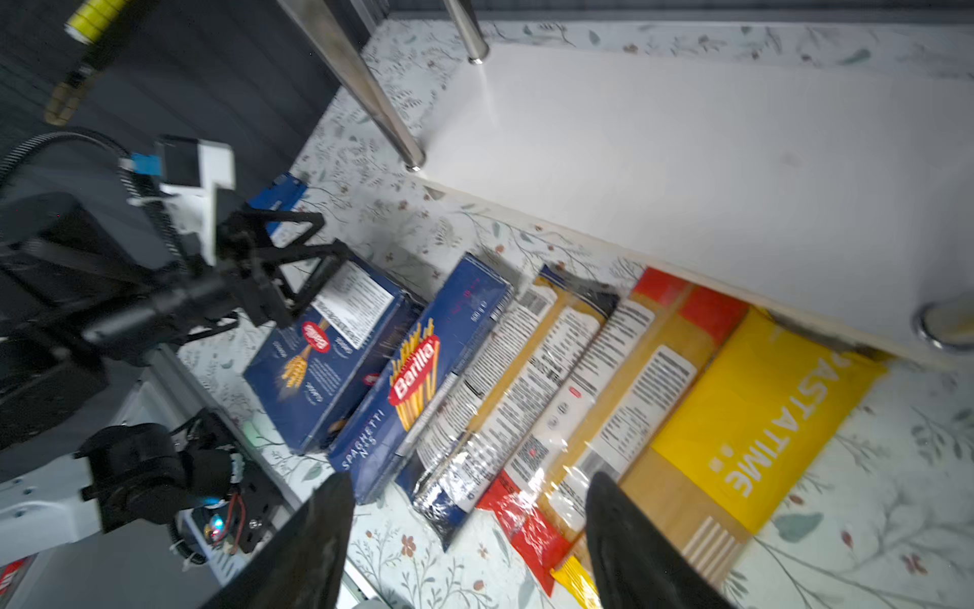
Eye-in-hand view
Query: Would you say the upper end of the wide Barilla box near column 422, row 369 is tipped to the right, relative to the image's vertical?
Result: yes
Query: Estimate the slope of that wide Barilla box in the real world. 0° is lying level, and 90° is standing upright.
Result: 0 degrees
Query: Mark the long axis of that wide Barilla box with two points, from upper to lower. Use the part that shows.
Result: column 492, row 268 and column 339, row 487
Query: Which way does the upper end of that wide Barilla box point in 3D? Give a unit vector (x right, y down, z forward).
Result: x=0.59, y=-0.80, z=0.08
